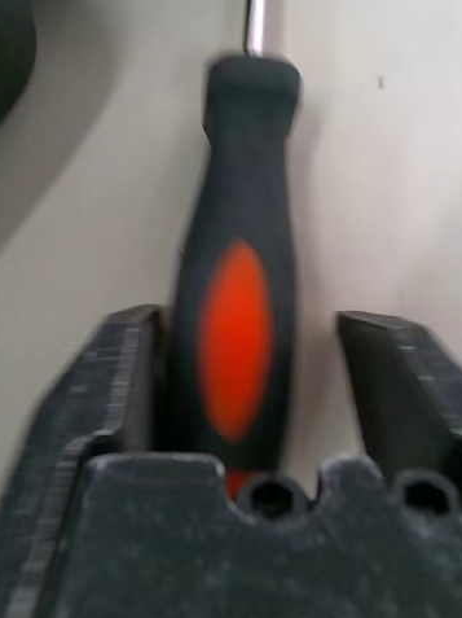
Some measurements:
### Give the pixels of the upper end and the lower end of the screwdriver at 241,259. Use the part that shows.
259,0 and 224,496

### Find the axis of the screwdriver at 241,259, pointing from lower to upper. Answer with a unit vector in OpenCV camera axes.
[0.07, -0.98, 0.19]

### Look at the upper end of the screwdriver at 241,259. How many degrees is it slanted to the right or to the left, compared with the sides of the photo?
4 deg right

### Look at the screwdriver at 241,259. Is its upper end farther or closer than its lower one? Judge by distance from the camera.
Farther

